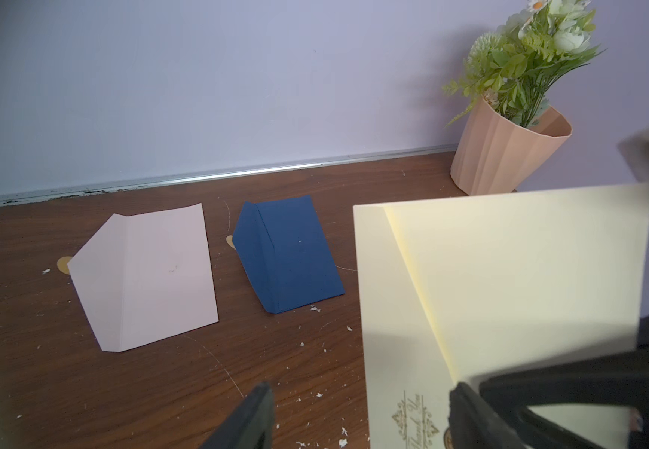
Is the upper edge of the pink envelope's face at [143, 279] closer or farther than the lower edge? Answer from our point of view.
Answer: Farther.
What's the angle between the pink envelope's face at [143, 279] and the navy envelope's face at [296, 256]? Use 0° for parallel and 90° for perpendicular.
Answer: 1 deg.
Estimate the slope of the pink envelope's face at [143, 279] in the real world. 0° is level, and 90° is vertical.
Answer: 1 deg.
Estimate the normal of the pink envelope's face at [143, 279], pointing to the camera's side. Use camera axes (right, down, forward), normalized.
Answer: [0.08, -0.66, -0.74]
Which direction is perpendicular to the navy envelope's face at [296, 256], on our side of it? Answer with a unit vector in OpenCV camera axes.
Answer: [0.09, -0.65, -0.75]
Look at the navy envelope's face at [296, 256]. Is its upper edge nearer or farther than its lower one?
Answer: Farther.
